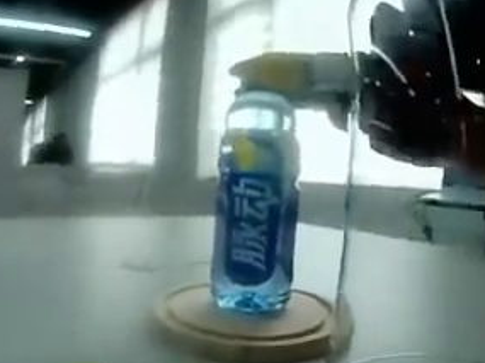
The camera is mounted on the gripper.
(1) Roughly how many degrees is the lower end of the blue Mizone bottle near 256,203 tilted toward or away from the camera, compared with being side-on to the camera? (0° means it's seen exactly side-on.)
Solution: 4 deg away from the camera
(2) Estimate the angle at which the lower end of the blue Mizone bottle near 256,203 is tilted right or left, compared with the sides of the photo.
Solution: 3 deg left
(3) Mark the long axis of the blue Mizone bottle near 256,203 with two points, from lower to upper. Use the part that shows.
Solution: 248,314 and 261,91
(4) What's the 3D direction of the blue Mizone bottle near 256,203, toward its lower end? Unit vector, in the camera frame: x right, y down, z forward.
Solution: (-0.05, 1.00, 0.01)
